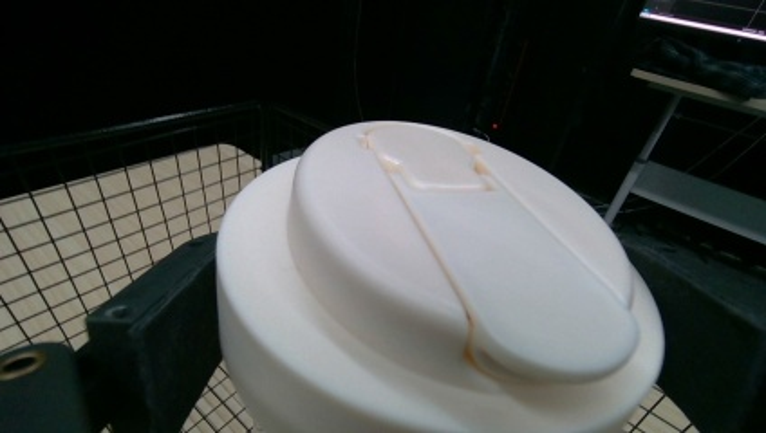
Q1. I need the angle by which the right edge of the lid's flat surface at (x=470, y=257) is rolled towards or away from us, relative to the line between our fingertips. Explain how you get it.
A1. Normal (right, down, forward): [0.21, -0.77, -0.60]
Line between the fingertips: [1.00, 0.01, 0.01]
Result: 12° away from us.

